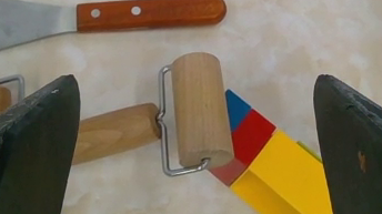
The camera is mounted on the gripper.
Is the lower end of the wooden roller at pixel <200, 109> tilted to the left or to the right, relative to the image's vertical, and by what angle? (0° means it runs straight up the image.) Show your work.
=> Ends: lower <208, 167>; upper <193, 53>
Result: to the right by 7°
